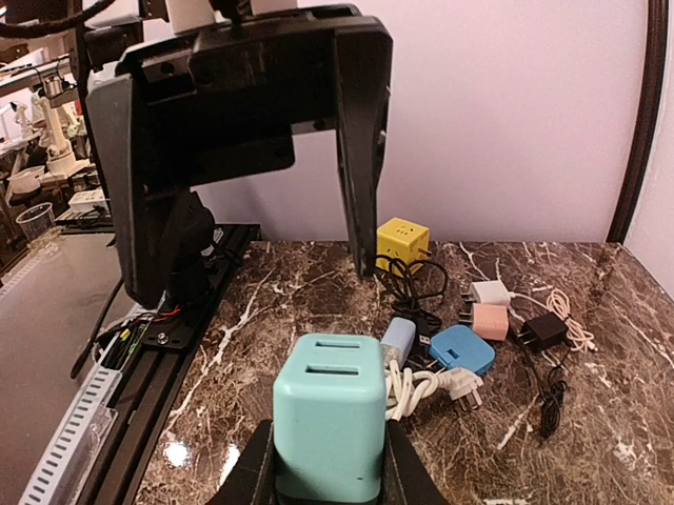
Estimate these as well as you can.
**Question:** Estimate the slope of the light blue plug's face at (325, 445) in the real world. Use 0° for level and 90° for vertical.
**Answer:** 61 deg

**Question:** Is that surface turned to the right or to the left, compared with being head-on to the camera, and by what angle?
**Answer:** 6 deg to the left

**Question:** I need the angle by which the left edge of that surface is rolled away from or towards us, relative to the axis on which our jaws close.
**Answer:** 4 deg away from us

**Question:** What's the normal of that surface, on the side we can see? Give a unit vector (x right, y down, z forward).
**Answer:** [-0.05, 0.05, -1.00]

